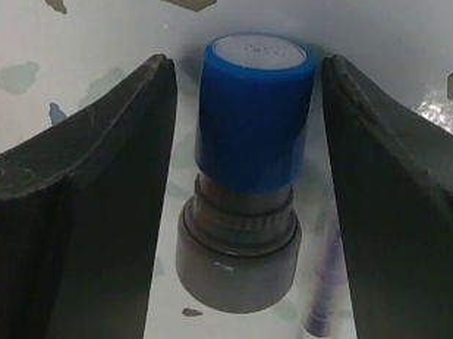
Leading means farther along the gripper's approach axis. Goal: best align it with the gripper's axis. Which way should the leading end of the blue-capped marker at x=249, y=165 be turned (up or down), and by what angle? turn it down by 53 degrees
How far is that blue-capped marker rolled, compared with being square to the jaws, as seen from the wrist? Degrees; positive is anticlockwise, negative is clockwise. -8
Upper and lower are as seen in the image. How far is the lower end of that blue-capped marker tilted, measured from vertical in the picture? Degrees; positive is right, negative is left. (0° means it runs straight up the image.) -7
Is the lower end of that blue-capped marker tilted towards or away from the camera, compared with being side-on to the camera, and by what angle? away by 31 degrees
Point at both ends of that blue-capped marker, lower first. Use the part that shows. x=230, y=311 and x=265, y=34
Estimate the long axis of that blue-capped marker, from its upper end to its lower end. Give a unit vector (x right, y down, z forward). (-0.10, 0.86, 0.51)
